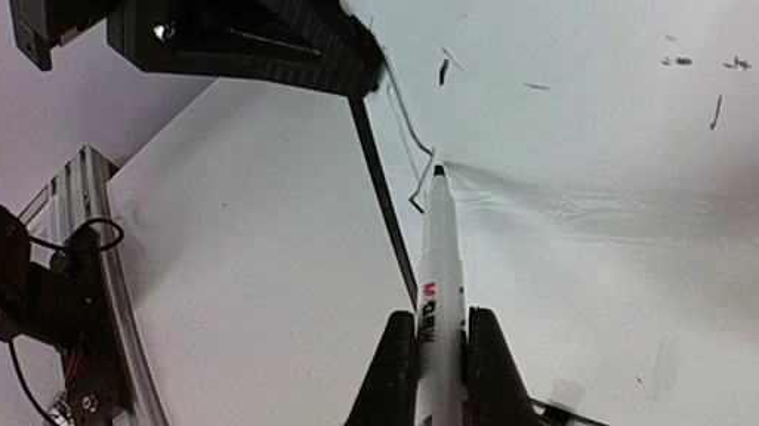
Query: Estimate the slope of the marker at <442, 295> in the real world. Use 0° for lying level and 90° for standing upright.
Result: 26 degrees
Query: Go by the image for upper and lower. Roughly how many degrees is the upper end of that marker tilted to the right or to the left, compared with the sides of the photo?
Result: 0 degrees
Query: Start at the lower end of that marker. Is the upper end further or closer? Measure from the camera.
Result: further
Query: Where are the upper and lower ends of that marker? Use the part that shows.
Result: <442, 166> and <442, 425>
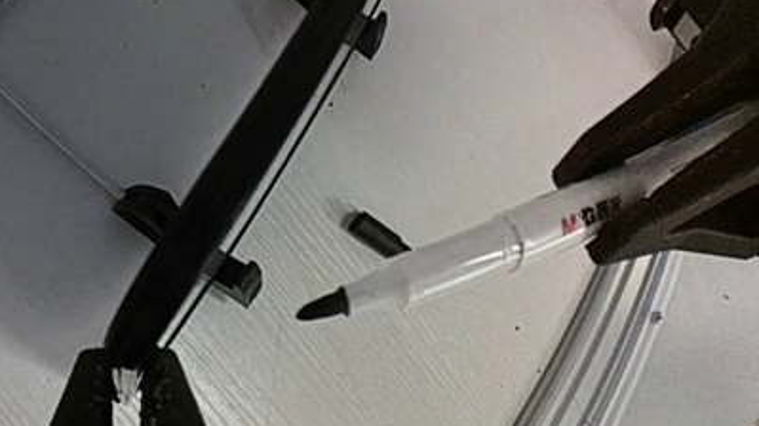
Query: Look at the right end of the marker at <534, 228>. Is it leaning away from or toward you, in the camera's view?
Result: away from me
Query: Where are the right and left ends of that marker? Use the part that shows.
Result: <758, 105> and <298, 320>
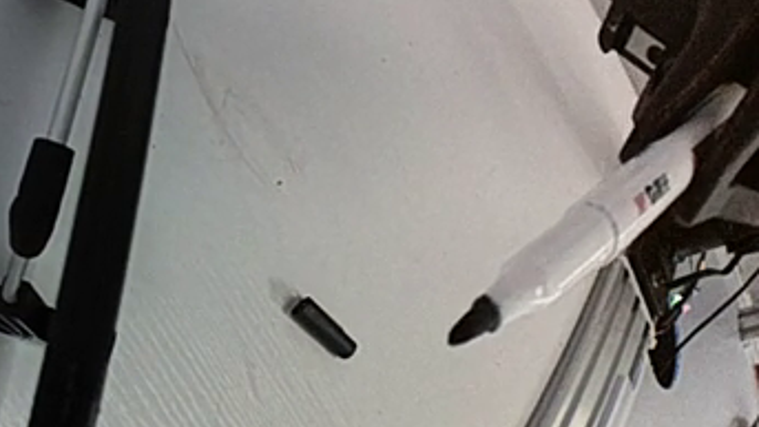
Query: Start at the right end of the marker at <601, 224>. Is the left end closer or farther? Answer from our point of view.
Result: closer
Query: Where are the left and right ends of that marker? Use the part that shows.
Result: <451, 345> and <740, 87>
